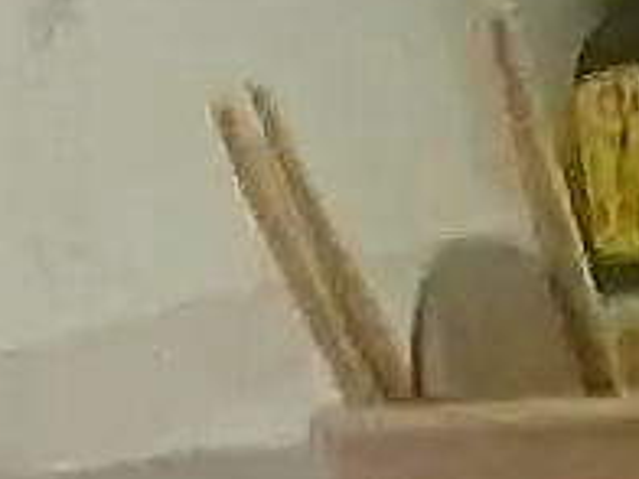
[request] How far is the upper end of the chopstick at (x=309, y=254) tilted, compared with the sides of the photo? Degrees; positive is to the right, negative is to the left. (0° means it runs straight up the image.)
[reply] -27
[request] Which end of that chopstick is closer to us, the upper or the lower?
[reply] the upper end
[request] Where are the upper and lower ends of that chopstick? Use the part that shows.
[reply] (x=232, y=95) and (x=391, y=412)
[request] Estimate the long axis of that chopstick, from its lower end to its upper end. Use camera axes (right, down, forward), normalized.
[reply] x=-0.48, y=-0.84, z=-0.23
